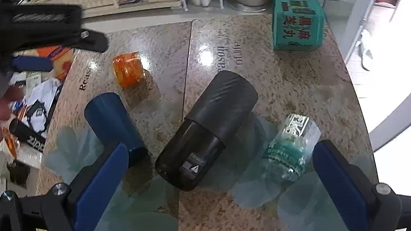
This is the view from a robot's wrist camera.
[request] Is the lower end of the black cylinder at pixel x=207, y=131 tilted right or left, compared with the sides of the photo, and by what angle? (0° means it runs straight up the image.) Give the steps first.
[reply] Ends: lower x=171, y=183; upper x=242, y=77
Result: Left by 34°.
